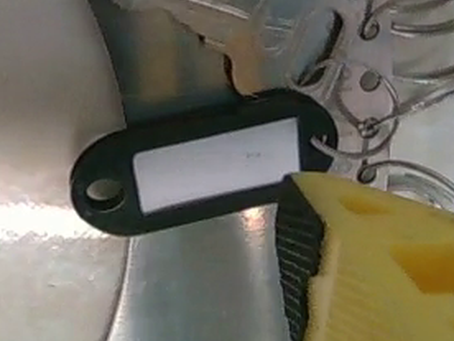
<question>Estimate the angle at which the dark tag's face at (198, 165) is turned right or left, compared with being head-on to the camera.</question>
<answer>right by 17°</answer>
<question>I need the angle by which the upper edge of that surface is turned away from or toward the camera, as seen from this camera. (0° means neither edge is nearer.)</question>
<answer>toward by 26°</answer>
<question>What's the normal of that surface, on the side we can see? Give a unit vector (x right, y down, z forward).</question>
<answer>(0.30, 0.42, -0.85)</answer>
